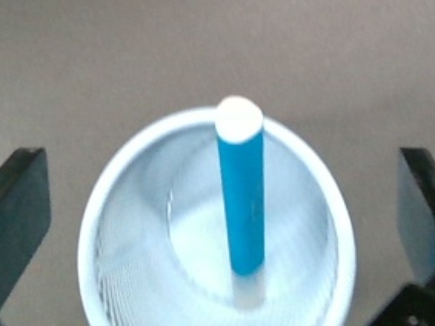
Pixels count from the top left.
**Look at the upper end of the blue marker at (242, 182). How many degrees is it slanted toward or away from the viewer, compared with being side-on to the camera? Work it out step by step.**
Ends: upper (235, 97); lower (249, 275)
Axis, lower to upper (right, down, forward): (-0.07, -0.48, -0.87)
Result: 65° toward the viewer.

